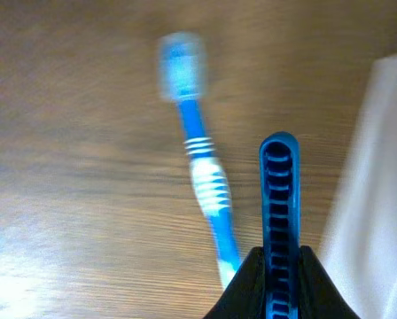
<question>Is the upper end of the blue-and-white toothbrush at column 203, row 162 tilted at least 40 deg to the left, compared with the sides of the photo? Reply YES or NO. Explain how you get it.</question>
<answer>Ends: upper column 169, row 33; lower column 237, row 283
Result: NO</answer>
